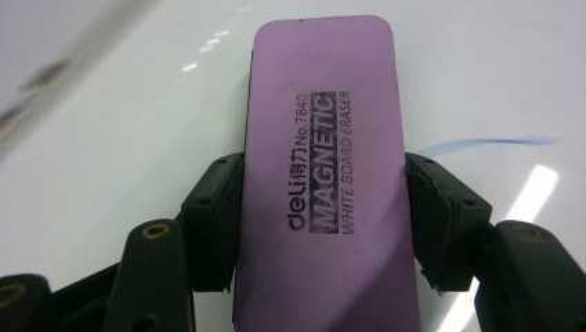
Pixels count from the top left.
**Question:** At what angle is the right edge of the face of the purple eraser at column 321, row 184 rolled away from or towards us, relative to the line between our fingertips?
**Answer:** Towards us by 5 degrees.

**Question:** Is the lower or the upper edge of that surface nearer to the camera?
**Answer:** The lower edge.

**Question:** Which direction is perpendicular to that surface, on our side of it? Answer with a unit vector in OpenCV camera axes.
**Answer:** x=-0.08, y=-0.29, z=-0.95

